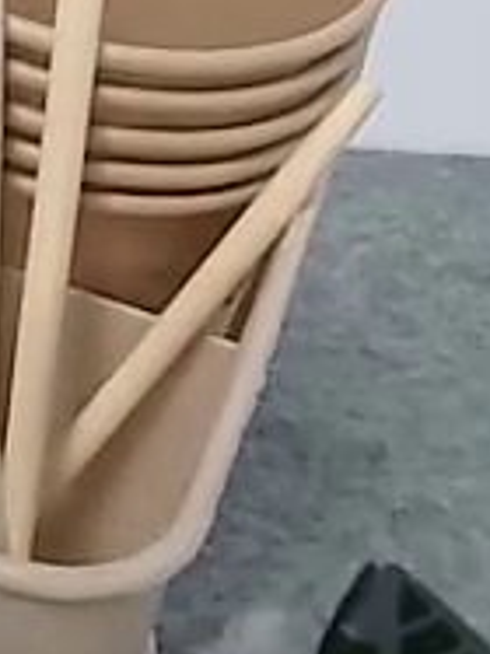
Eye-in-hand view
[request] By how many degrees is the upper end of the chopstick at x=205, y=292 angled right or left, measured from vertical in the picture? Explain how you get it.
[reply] Ends: upper x=373, y=88; lower x=43, y=489
Result: Right by 39°
